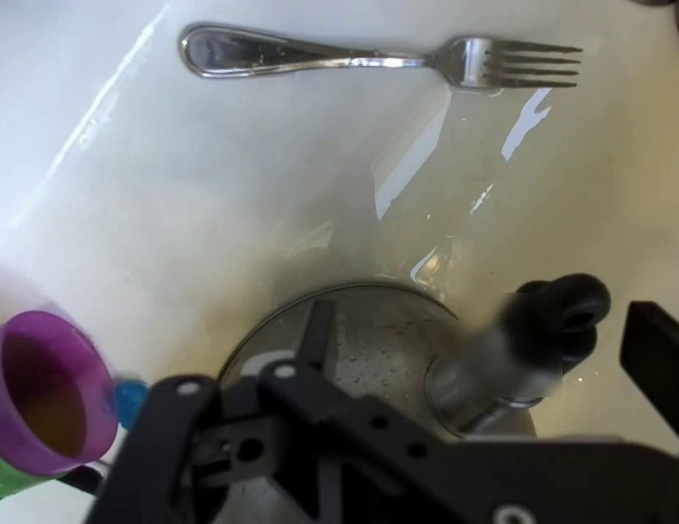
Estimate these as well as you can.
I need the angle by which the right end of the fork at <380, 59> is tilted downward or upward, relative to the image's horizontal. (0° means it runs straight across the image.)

downward by 3°

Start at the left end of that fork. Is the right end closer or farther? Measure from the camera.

farther

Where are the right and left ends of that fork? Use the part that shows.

<579, 71> and <180, 47>

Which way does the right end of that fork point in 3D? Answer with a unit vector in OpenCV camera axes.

(0.97, -0.05, 0.22)

